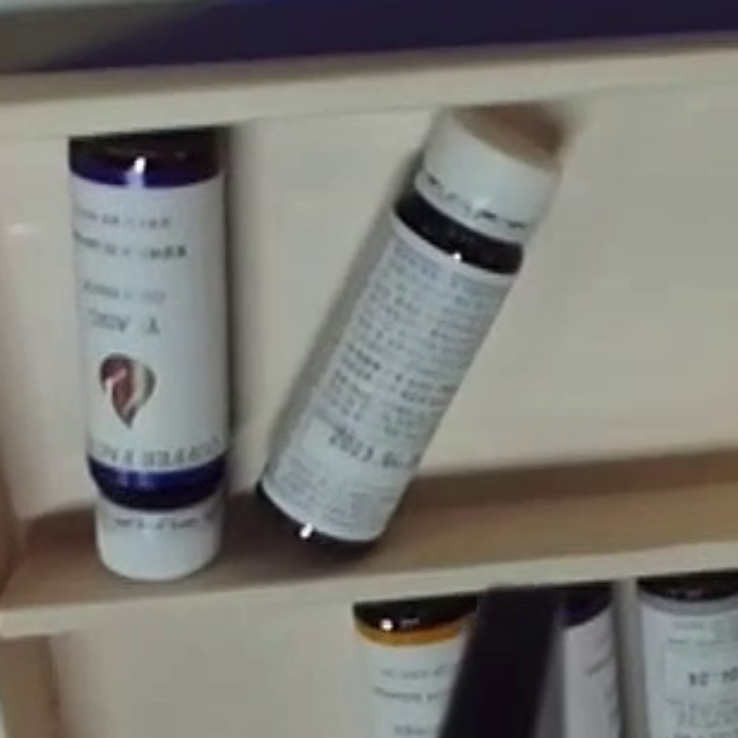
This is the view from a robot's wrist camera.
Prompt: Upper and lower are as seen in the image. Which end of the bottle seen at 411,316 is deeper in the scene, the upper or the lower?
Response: Lower.

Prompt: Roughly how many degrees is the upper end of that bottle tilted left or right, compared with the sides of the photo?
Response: Right by 26 degrees.

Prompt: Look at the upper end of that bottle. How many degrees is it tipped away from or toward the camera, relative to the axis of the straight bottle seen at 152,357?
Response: Away by 6 degrees.

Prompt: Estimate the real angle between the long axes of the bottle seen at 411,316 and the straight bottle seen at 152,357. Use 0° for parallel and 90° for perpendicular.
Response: 23 degrees.

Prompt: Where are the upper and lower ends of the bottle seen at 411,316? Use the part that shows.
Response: 520,91 and 303,540

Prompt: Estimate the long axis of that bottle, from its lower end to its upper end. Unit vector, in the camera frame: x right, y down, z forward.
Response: [0.41, -0.86, -0.31]

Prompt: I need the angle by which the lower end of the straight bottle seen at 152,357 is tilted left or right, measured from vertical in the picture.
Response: Right by 2 degrees.

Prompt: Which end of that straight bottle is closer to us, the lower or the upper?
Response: Upper.

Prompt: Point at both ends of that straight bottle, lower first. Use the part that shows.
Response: 158,581 and 145,128

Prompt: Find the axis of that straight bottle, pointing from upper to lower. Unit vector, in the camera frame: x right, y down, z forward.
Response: [-0.03, 0.91, 0.41]

